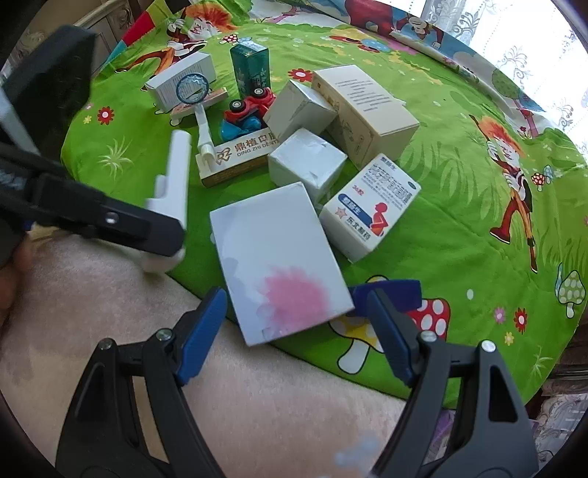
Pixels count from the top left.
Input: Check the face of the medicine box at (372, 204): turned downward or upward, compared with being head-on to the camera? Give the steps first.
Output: Normal (right, down, forward): (0.01, -0.27, -0.96)
Result: up
